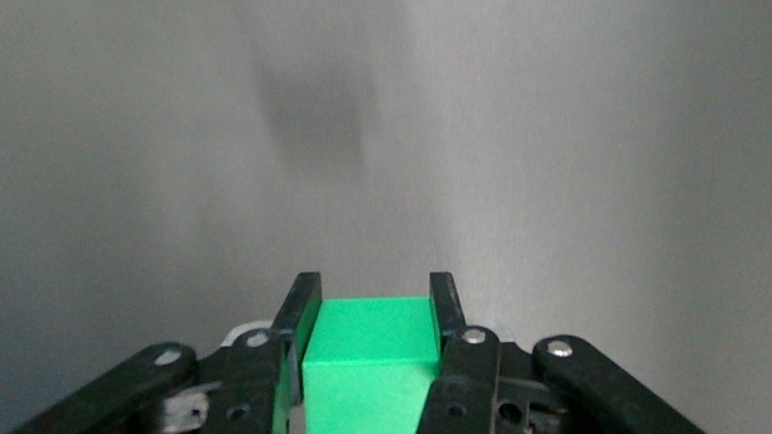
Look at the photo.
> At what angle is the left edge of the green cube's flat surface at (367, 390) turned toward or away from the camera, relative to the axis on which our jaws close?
Away by 2°
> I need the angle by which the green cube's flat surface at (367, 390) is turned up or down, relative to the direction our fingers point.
Down by 3°
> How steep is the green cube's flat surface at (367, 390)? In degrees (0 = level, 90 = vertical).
6°
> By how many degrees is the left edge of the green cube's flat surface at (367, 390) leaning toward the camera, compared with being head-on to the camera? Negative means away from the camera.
-7
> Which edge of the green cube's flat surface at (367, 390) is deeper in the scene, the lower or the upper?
Lower
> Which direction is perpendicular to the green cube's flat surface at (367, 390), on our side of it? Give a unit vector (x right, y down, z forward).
x=-0.07, y=0.29, z=-0.95
